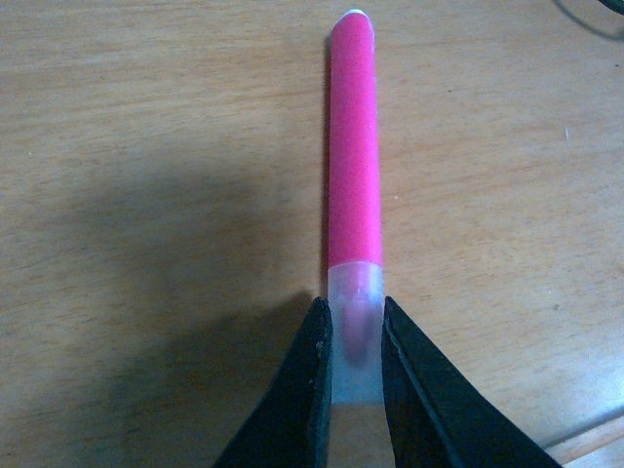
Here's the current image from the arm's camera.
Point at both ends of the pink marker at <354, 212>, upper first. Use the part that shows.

<351, 10> and <356, 403>

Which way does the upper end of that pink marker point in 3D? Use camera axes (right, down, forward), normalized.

x=0.03, y=-0.91, z=0.41

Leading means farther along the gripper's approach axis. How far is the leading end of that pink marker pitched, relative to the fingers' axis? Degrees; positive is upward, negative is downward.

37

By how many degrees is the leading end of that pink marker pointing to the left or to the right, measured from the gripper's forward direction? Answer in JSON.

{"direction": "right", "degrees": 1}

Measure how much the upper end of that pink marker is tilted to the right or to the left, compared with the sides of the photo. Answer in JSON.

{"direction": "left", "degrees": 1}

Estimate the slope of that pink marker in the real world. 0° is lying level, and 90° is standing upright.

0 deg

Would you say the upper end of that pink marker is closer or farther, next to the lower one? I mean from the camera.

farther

